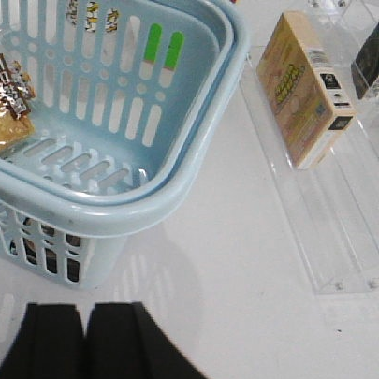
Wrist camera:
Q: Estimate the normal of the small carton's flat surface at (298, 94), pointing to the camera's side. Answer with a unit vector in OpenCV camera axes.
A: [-0.95, 0.02, -0.32]
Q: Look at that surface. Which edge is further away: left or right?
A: Left.
